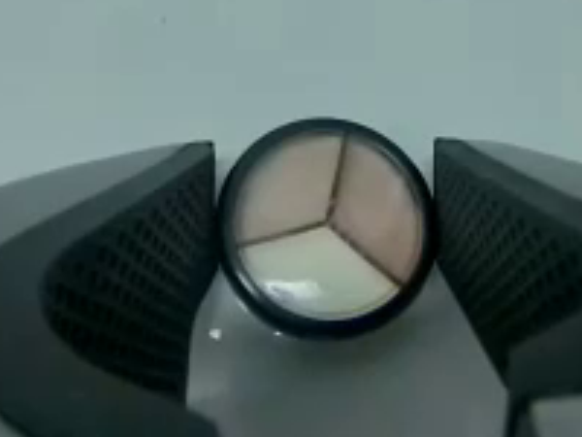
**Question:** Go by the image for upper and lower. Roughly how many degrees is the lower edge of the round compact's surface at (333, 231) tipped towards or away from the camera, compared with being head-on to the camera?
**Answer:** 2° away from the camera.

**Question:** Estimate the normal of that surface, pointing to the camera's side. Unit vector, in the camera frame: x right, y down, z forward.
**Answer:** (0.02, 0.02, -1.00)

